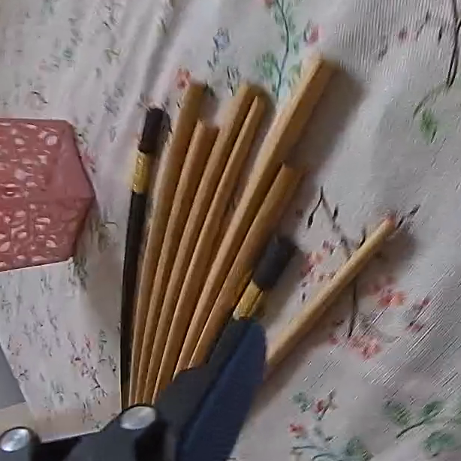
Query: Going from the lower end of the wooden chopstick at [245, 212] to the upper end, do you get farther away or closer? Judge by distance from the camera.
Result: closer
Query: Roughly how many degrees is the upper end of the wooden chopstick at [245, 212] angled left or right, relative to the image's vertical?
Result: right by 25 degrees
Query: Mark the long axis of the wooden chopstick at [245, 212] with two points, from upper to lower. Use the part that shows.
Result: [324, 59] and [178, 371]
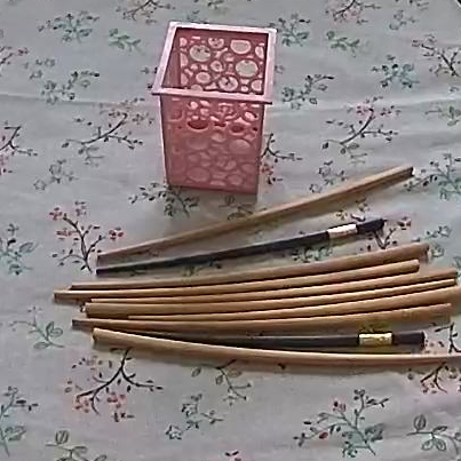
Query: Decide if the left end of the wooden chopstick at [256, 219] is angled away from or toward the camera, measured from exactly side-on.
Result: toward the camera
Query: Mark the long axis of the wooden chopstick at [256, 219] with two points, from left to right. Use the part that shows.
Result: [96, 258] and [413, 168]
